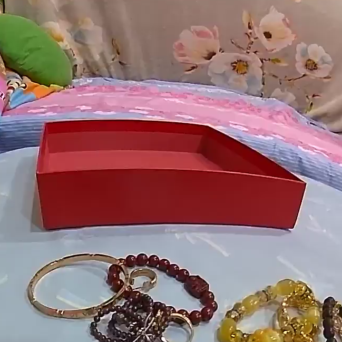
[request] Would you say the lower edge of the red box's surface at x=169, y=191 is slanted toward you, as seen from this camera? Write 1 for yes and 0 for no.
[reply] 0
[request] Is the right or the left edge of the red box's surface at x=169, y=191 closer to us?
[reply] Left
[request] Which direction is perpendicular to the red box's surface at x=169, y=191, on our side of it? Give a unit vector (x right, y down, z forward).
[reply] (0.30, 0.34, -0.89)
